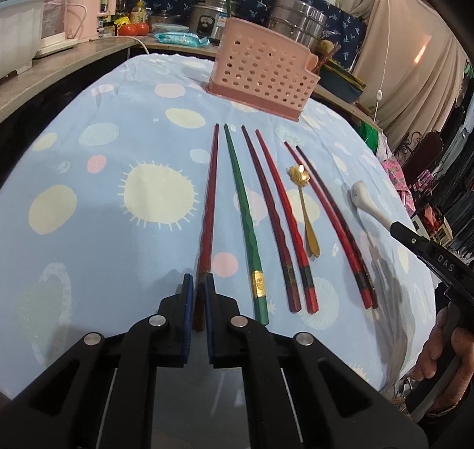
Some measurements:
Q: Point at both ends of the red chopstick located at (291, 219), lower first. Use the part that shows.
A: (314, 313) and (255, 129)
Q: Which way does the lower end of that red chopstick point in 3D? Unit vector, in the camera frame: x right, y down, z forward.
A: (0.14, 0.84, -0.53)
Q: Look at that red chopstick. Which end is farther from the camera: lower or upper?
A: Upper
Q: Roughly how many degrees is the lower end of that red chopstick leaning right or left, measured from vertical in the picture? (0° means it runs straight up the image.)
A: 18 degrees right
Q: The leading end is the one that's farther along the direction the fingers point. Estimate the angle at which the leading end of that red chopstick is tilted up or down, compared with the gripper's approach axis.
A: 41 degrees up
